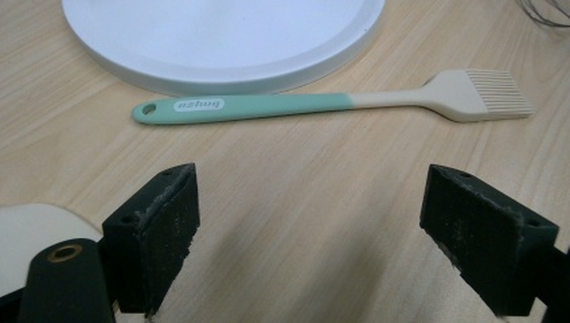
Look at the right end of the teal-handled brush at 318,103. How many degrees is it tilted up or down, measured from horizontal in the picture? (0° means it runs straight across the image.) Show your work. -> Ends: right 536,89; left 132,115
Result: 4° up
